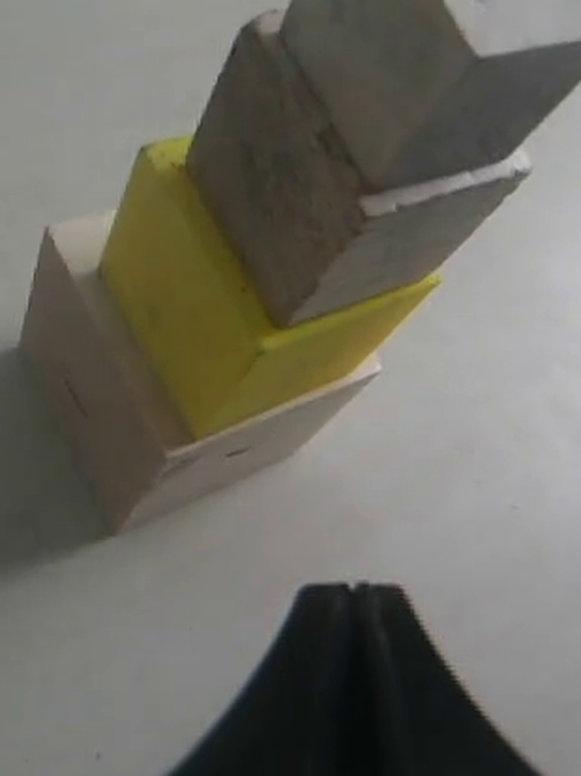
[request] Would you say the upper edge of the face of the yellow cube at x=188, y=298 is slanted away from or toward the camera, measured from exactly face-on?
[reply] Toward.
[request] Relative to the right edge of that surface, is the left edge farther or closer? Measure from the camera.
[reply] Farther.
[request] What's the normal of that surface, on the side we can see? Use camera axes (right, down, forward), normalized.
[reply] (-0.79, 0.34, -0.51)
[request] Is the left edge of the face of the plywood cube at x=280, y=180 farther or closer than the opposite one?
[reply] Farther.
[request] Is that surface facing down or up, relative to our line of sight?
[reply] Down.
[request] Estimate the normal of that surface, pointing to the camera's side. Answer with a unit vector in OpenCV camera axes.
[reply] (-0.80, 0.33, -0.51)
